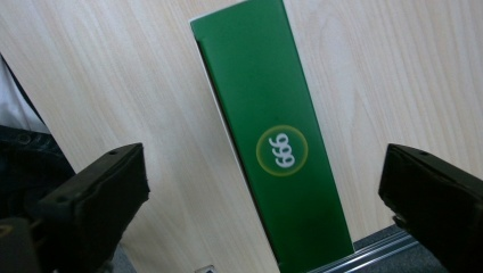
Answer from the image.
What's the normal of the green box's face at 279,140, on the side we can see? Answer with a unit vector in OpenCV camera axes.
[0.05, 0.18, -0.98]
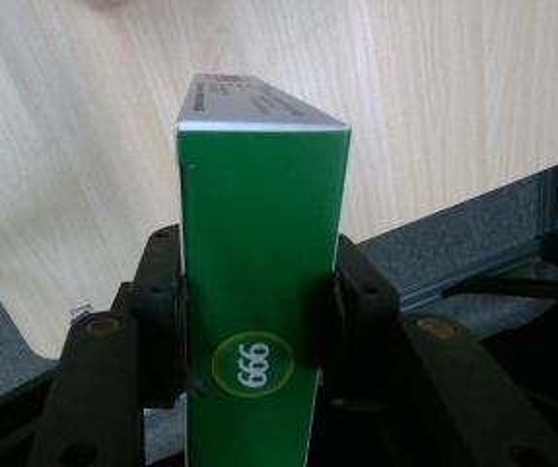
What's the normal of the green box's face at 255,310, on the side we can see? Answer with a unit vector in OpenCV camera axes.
[0.20, 0.34, -0.92]
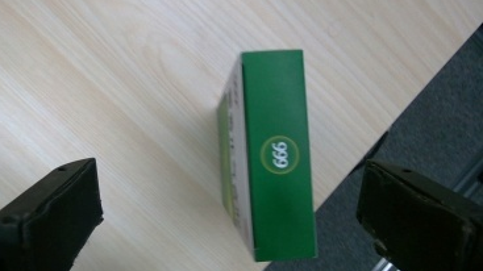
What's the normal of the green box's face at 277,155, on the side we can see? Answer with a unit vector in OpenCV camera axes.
[0.20, -0.07, -0.98]
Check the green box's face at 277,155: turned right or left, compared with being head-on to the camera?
right
